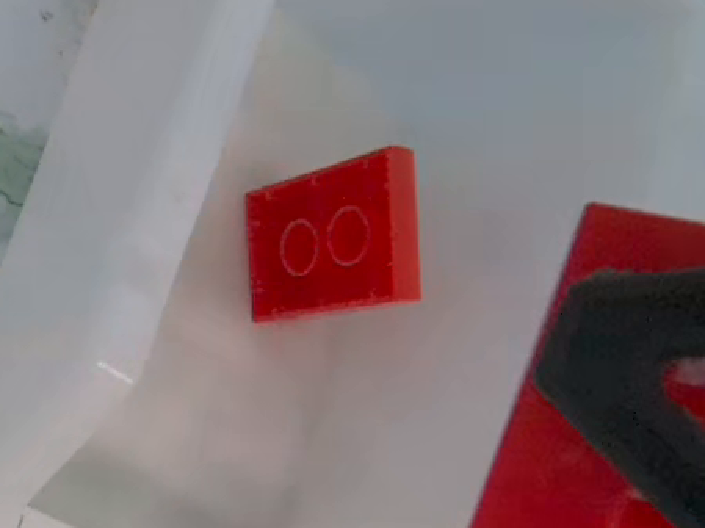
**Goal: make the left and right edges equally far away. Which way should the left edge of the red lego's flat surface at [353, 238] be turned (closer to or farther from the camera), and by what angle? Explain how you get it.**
Normal (right, down, forward): [-0.66, 0.00, -0.75]
Result: Turn it 41° closer to the camera.

